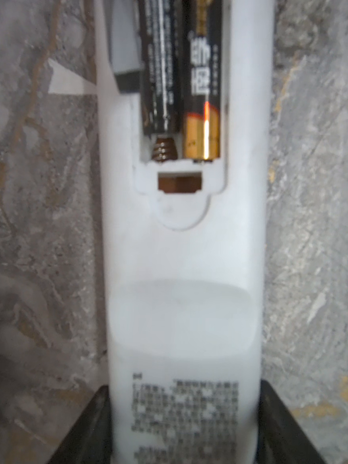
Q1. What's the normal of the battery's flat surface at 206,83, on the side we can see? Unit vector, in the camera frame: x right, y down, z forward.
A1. [0.00, 0.05, -1.00]

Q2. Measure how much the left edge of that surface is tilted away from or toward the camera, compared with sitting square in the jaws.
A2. toward by 1 degree

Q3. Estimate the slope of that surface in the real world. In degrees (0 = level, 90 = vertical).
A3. 2 degrees

